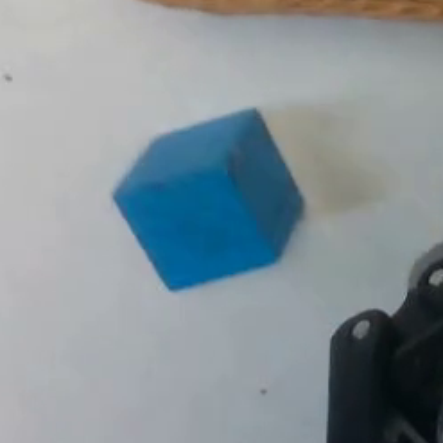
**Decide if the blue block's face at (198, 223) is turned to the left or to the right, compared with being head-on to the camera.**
Left.

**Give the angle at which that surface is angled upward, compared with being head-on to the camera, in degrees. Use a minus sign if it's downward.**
-33

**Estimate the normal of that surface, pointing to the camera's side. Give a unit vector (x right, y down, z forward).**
(-0.27, 0.52, -0.81)

